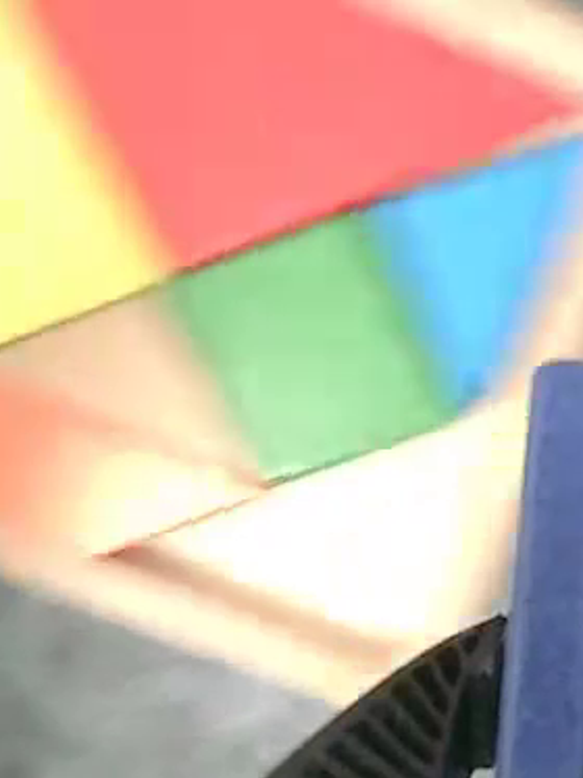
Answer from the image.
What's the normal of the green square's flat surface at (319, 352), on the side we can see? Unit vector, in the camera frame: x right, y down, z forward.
(-0.32, 0.24, -0.92)
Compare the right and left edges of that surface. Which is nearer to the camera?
The right edge
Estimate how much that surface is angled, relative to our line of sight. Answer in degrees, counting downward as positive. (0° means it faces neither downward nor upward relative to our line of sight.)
13
